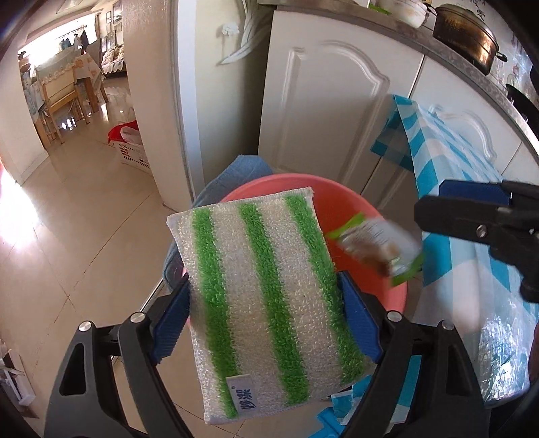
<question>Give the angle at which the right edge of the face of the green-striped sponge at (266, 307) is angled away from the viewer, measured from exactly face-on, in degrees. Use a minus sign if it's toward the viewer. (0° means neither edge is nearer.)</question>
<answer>5</answer>
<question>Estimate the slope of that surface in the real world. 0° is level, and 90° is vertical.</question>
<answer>3°</answer>
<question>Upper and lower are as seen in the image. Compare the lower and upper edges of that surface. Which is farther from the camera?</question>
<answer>the upper edge</answer>
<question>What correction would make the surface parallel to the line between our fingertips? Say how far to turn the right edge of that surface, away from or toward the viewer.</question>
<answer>turn it toward the viewer by 4°</answer>
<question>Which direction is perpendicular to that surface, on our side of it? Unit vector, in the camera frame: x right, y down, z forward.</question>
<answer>[0.09, -0.55, -0.83]</answer>
